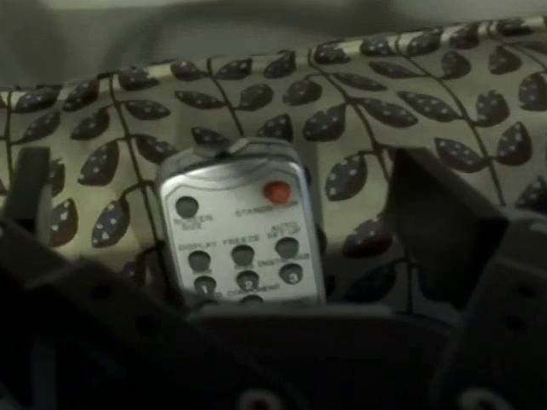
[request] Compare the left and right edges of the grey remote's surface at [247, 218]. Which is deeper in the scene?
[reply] The right edge
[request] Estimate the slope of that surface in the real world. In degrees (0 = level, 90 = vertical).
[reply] 4°
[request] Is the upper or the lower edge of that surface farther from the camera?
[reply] The lower edge
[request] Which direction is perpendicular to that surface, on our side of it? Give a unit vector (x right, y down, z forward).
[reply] [0.18, 0.53, -0.82]
